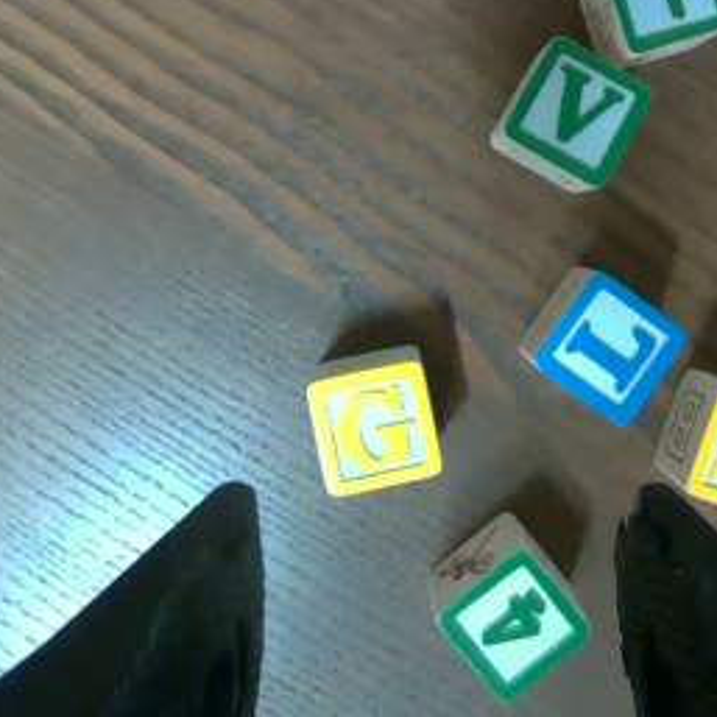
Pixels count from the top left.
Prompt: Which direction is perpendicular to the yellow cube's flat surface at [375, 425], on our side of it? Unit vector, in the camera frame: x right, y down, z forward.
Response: x=-0.02, y=0.13, z=-0.99

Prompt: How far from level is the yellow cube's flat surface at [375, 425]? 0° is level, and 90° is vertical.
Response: 1°

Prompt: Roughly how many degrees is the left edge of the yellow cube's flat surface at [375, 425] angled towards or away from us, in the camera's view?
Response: 0°

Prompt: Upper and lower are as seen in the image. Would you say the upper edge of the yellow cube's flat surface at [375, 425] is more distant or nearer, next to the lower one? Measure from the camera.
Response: Nearer

